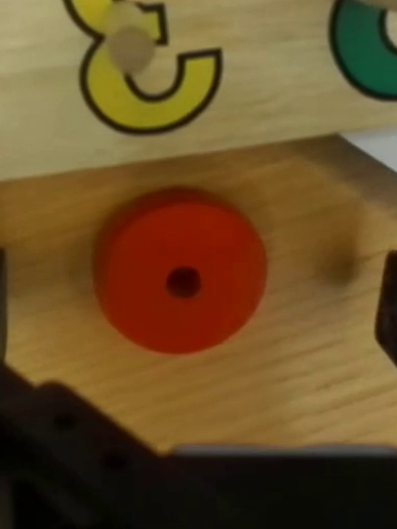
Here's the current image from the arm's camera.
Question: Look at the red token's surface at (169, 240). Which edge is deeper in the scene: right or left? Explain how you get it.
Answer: Normal (right, down, forward): [0.20, 0.42, -0.88]
Result: right

